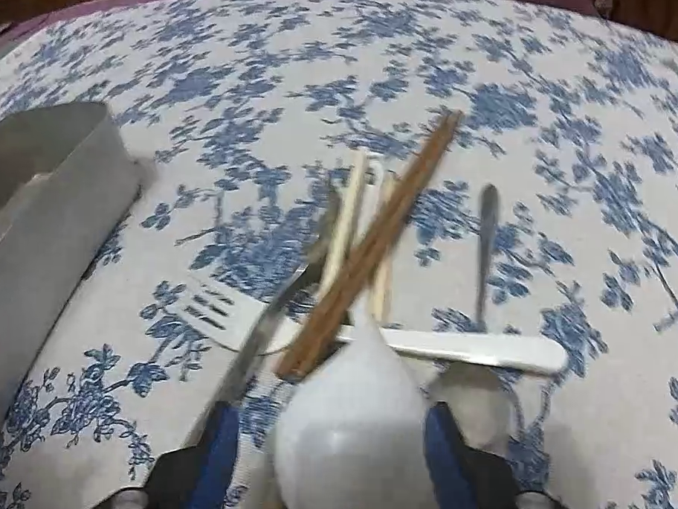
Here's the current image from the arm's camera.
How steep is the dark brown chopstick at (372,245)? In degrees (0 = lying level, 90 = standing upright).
5°

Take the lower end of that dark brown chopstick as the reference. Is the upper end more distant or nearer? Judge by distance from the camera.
More distant

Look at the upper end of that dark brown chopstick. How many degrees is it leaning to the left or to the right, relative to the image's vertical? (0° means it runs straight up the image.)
32° right

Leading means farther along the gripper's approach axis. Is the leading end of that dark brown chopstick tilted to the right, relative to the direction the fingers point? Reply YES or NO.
YES

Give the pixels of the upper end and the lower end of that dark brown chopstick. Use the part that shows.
(457,110) and (286,381)

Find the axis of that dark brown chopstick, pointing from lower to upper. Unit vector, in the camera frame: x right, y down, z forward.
x=0.44, y=-0.63, z=0.64

